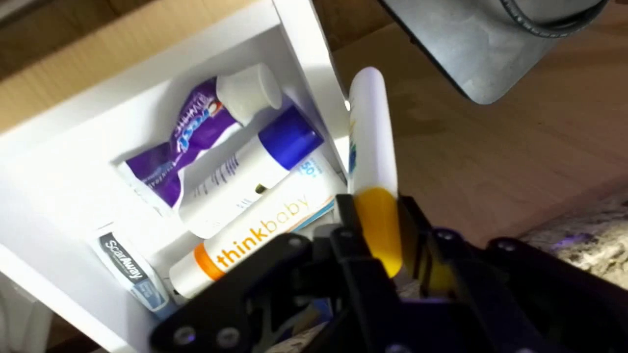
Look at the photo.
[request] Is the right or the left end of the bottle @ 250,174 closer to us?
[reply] the right end
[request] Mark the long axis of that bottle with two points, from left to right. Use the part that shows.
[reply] 189,230 and 307,121
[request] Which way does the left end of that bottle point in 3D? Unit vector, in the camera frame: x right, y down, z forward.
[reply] x=-0.74, y=0.66, z=0.15
